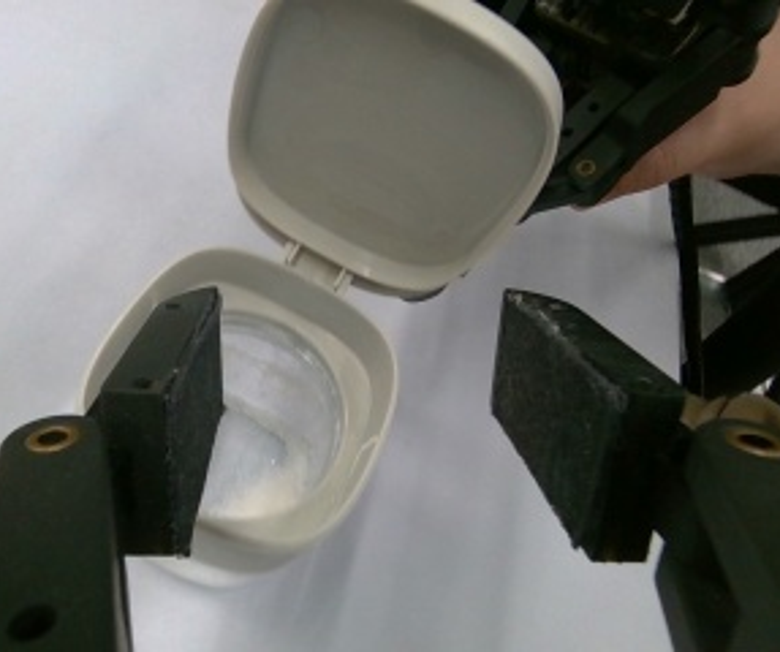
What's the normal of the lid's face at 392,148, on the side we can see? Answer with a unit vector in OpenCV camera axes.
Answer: x=-0.26, y=0.70, z=-0.67
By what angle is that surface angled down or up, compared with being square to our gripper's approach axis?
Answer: down by 30 deg
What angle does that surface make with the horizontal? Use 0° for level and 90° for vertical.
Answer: 83 deg
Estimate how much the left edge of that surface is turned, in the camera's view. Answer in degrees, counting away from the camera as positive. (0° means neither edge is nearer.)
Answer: 16
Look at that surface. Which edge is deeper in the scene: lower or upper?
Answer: lower
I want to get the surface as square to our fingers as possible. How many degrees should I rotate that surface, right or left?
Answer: turn it right by 23 deg
